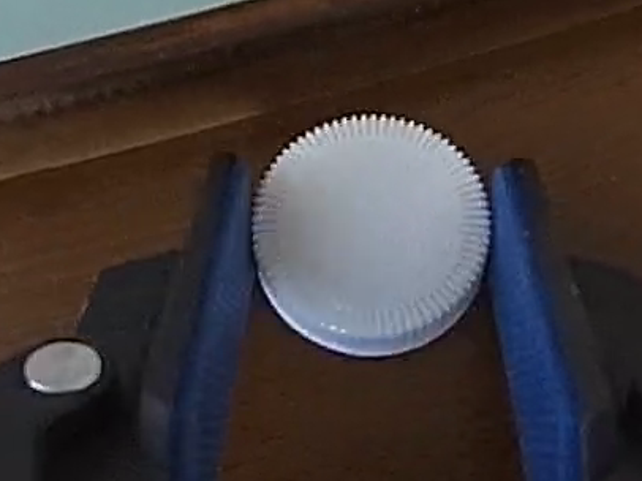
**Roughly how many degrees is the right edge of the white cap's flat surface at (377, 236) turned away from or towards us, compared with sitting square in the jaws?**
Towards us by 3°

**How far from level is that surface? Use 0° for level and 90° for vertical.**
5°

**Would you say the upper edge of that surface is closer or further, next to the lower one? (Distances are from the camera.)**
Further

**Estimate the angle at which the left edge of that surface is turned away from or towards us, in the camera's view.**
Away from us by 1°

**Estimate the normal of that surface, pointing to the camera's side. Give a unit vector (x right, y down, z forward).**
x=-0.08, y=-0.23, z=-0.97

